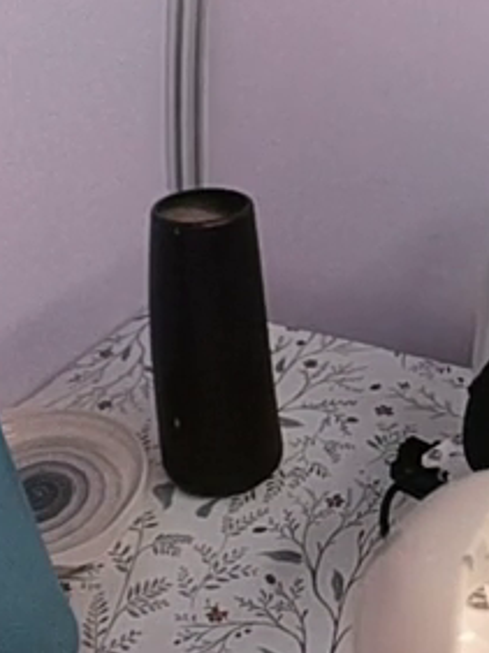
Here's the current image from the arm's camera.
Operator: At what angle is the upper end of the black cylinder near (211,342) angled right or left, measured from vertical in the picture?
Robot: left by 5°
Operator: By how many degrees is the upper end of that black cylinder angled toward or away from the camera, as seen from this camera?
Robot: toward by 27°
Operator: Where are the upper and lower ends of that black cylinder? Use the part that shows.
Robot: (202,188) and (229,495)
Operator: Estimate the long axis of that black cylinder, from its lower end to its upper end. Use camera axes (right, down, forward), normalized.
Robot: x=-0.06, y=-0.90, z=-0.42
